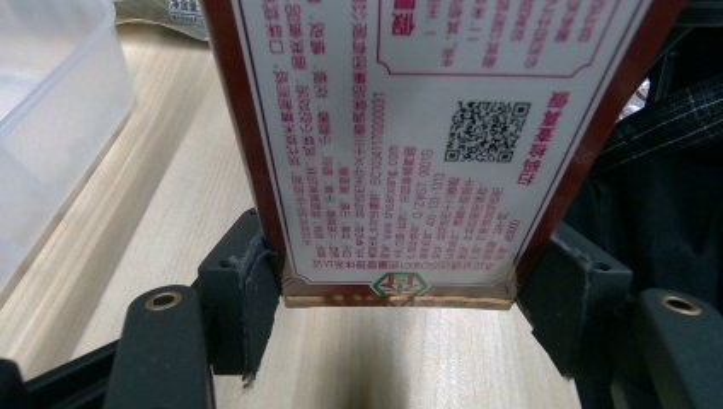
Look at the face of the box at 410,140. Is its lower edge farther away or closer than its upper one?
Farther away.
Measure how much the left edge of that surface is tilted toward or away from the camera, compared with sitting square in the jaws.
Away from the camera by 1°.
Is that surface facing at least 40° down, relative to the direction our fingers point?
No.
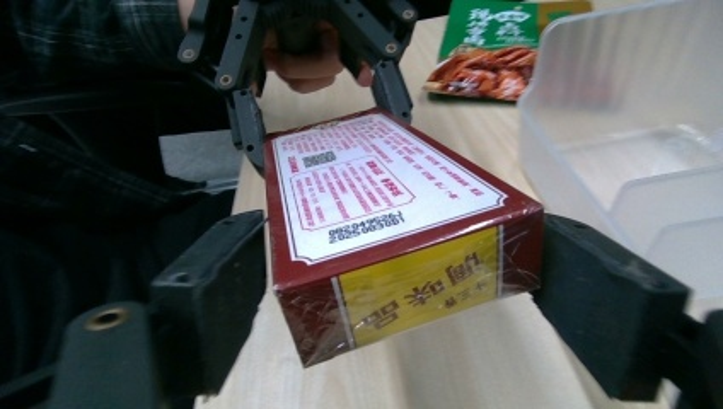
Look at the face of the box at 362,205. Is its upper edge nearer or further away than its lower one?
Further away.
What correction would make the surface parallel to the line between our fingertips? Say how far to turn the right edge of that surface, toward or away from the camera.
Turn it away from the camera by 9°.
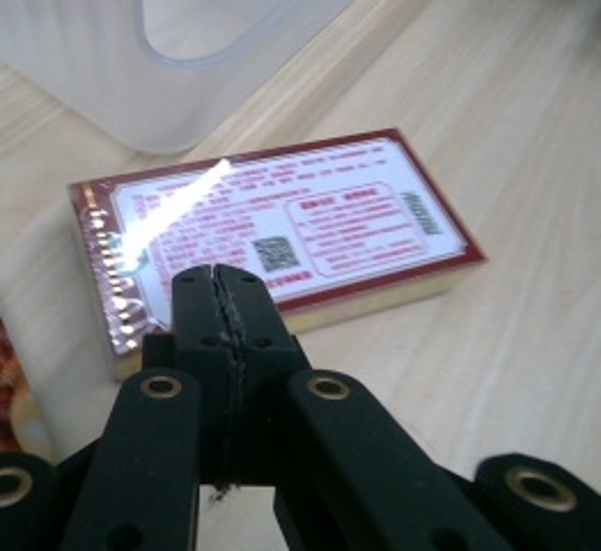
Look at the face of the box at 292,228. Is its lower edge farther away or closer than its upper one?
Closer.
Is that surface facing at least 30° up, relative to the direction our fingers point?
Yes.
